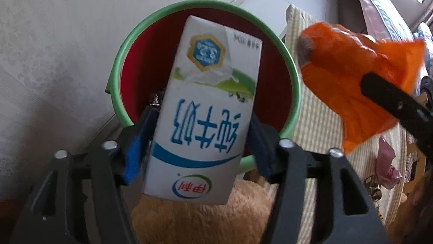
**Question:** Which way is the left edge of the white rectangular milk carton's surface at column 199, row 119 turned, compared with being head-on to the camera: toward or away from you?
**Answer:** toward

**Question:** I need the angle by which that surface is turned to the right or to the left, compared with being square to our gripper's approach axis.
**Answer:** 12 degrees right

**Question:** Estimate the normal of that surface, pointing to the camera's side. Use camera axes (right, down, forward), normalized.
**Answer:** x=0.28, y=0.04, z=-0.96

